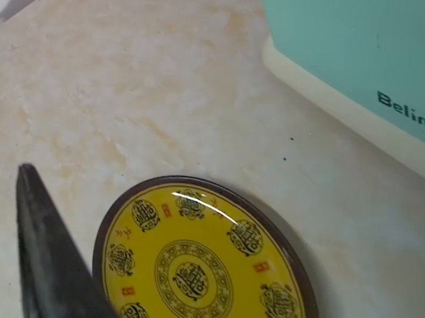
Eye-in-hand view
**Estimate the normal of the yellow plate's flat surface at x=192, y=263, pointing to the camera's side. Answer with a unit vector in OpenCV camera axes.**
(-0.13, -0.51, -0.85)

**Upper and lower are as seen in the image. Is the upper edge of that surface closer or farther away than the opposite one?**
farther away

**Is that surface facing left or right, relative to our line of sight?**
left

